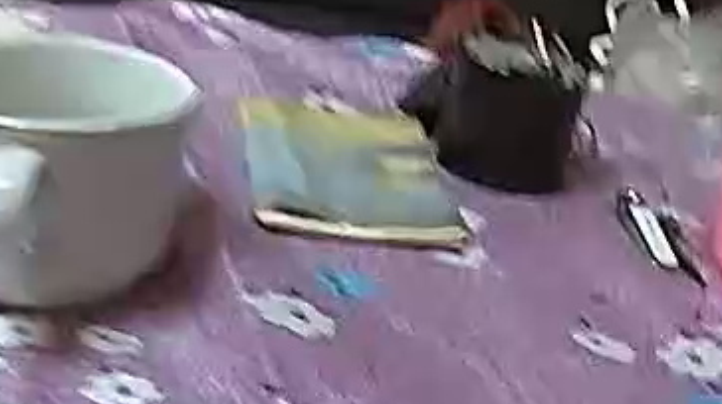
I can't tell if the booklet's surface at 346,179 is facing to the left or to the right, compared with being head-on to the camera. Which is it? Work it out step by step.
Normal (right, down, forward): x=0.23, y=-0.87, z=-0.44
Result: To the right
